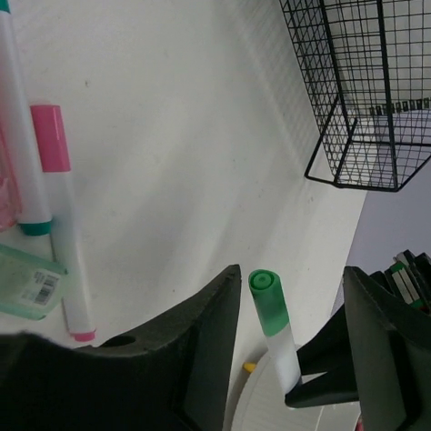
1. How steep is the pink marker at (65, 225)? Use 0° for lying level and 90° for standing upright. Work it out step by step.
Ends: upper (44, 104); lower (86, 341)
Axis, lower to upper (right, down, forward): (-0.06, -0.97, -0.25)
Up: (0.79, 0.13, -0.60)
Result: 1 degree
